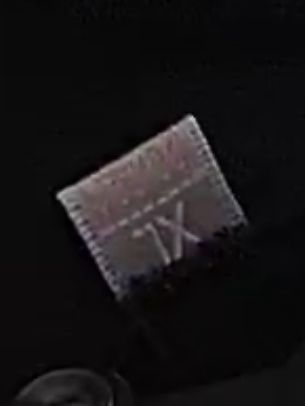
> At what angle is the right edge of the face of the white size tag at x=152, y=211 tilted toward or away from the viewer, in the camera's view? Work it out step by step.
Normal (right, down, forward): [0.10, 0.01, -0.99]
Result: 6° away
